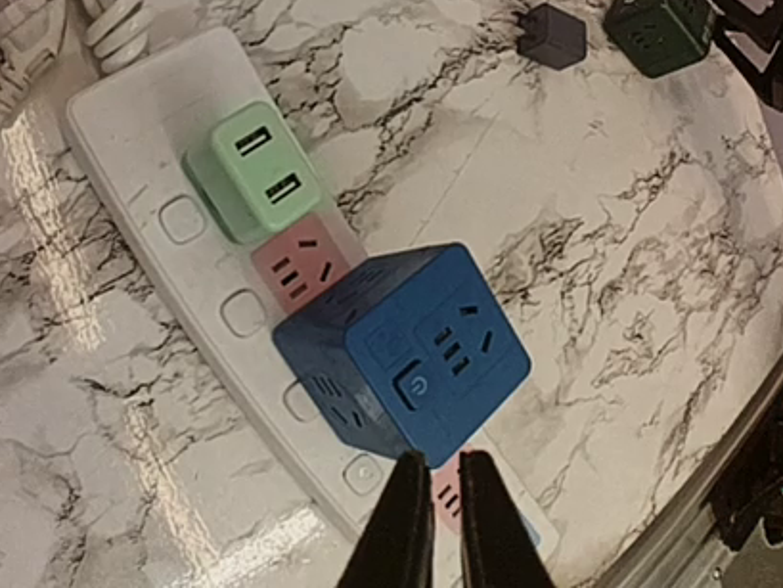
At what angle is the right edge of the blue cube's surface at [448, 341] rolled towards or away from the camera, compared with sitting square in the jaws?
37 degrees away
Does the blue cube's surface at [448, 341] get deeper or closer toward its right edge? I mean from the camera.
deeper
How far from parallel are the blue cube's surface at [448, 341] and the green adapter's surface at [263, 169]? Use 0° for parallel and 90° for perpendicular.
3 degrees
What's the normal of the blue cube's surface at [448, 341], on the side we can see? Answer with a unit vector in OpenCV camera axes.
x=0.53, y=-0.06, z=-0.85
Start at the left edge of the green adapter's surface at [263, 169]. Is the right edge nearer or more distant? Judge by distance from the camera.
more distant
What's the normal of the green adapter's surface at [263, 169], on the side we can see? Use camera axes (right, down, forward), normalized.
x=0.49, y=-0.03, z=-0.87
